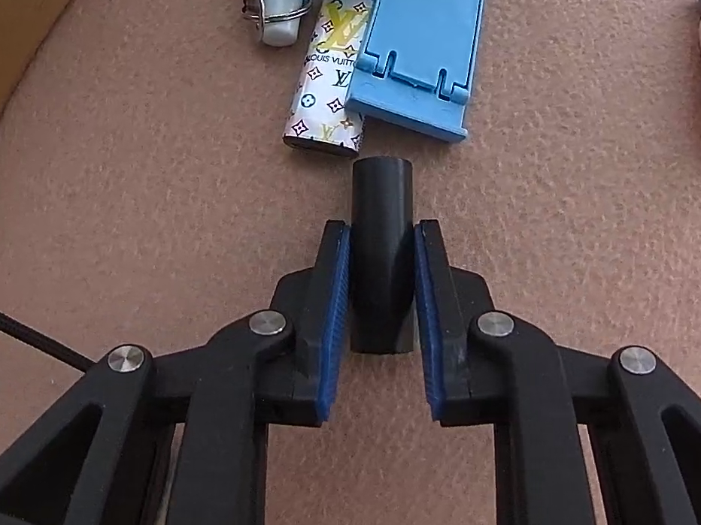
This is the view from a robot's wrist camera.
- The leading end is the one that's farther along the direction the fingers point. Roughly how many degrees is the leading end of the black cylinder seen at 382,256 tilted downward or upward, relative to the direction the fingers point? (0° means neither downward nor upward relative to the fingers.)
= up by 58 deg
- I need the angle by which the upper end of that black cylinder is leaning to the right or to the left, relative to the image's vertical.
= right by 3 deg
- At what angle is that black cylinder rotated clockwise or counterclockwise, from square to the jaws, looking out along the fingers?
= CW by 3 deg
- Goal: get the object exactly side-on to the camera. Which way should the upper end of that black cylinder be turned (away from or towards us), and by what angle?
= 0 deg
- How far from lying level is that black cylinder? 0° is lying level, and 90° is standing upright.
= 6 deg
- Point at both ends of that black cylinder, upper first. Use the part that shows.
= 387,157 and 377,353
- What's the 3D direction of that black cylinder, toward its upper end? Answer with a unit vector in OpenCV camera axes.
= (0.06, -1.00, -0.03)
